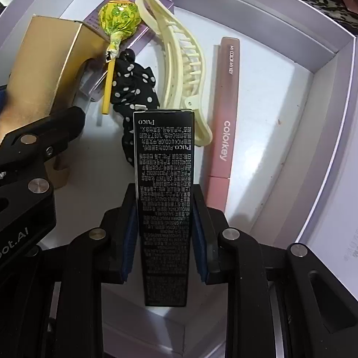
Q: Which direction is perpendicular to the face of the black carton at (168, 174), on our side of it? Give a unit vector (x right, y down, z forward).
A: x=0.07, y=0.34, z=-0.94
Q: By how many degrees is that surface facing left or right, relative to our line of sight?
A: Right by 2 deg.
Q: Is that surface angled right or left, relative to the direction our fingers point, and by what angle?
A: 0 deg.
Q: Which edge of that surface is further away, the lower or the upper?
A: Lower.
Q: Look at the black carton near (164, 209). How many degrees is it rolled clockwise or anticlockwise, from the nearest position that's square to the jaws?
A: Anticlockwise by 1 deg.
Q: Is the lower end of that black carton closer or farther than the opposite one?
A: Farther.
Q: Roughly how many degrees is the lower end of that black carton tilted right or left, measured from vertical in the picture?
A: Right by 1 deg.
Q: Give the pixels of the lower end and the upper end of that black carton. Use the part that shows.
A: (166, 307) and (163, 110)
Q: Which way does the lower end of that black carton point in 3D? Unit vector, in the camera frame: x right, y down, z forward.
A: x=0.00, y=0.95, z=0.32
